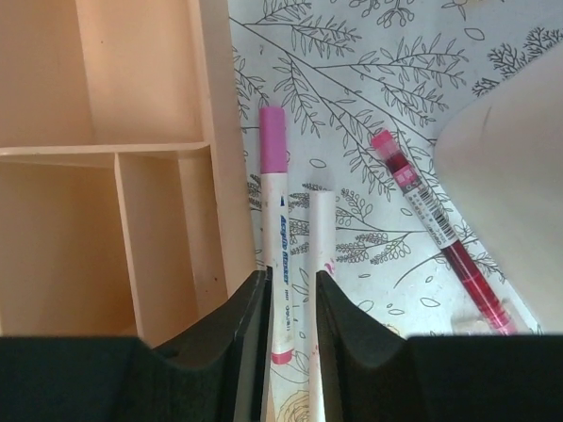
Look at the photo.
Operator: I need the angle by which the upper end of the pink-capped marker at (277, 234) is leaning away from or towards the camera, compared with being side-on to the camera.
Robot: Towards by 7°
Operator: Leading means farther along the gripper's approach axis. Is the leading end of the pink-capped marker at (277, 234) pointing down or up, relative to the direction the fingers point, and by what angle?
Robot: Up by 45°
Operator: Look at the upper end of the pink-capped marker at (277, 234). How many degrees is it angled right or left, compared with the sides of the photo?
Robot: Left by 3°
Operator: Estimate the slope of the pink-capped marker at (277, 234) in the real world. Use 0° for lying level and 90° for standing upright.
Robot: 1°
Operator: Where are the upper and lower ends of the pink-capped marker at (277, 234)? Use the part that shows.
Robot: (271, 106) and (284, 364)
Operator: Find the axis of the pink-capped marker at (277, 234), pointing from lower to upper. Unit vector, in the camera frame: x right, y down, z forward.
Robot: x=-0.05, y=-1.00, z=-0.05
